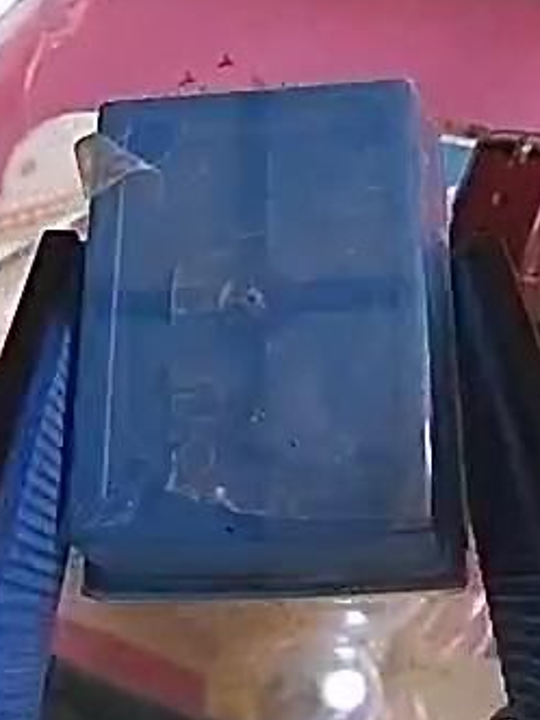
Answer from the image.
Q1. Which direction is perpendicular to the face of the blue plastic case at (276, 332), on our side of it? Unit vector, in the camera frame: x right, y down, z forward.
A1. x=-0.18, y=-0.34, z=-0.92

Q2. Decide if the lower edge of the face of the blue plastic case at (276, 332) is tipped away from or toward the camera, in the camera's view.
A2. Toward the camera.

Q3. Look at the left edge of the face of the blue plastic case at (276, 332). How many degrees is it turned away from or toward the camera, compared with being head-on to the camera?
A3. Away from the camera by 11 degrees.

